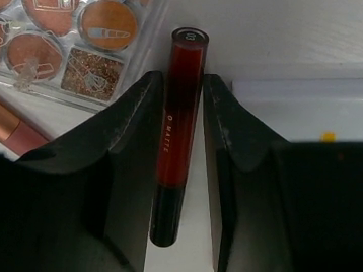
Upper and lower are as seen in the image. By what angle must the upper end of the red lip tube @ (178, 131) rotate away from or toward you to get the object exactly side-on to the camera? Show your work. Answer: Ends: upper (190, 27); lower (164, 246)
Axis, lower to upper (right, down, forward): x=0.09, y=-0.73, z=-0.68
Result: turn it 46 degrees away from me
